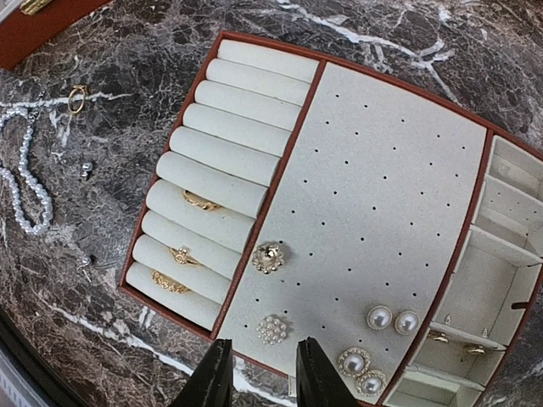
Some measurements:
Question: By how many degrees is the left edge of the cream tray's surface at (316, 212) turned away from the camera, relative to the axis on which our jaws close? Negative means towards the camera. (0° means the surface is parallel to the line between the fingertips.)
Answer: 11

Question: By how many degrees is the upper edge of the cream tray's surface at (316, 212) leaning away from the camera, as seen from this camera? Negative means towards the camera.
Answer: 2

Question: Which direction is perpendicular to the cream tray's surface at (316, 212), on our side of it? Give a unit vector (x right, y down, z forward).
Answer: x=-0.17, y=-0.07, z=-0.98

